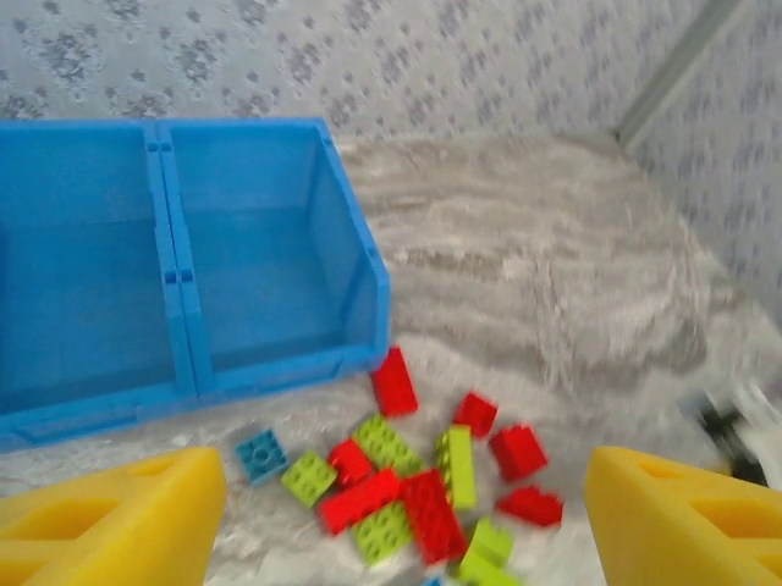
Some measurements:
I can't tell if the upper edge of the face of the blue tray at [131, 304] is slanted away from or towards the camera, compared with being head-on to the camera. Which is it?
Away.
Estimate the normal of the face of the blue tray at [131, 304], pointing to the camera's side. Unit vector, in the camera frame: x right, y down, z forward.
(0.25, -0.55, -0.80)
